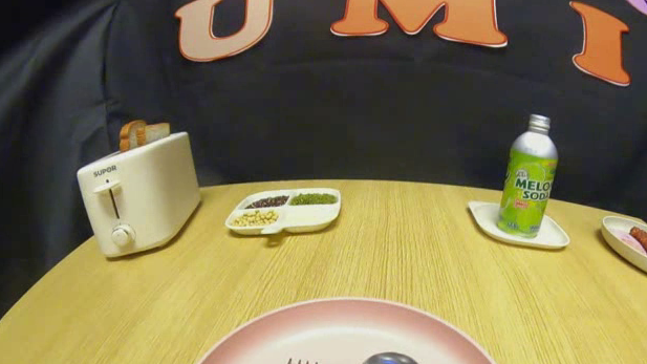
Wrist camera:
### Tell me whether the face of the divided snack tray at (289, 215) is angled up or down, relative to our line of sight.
up

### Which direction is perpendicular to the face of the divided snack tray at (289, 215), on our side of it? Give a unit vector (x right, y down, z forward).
[-0.06, -0.96, -0.28]

